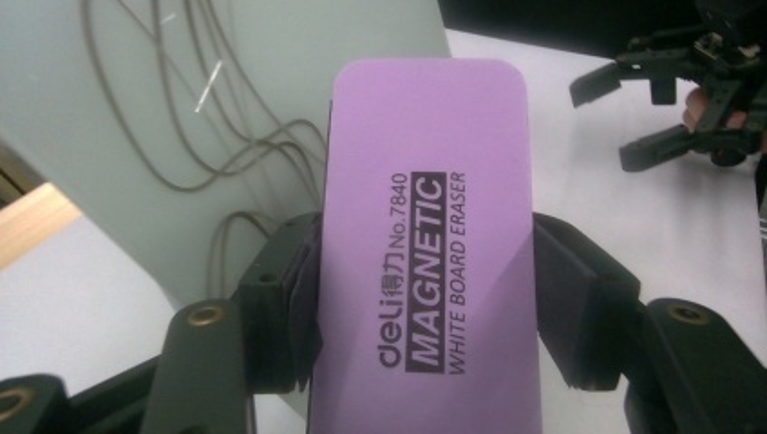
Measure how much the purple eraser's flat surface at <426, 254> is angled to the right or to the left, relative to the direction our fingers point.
1 degree to the left
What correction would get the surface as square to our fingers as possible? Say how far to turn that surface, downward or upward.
turn it 27 degrees downward
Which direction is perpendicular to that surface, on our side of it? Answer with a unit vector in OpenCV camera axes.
x=-0.02, y=-0.17, z=-0.99
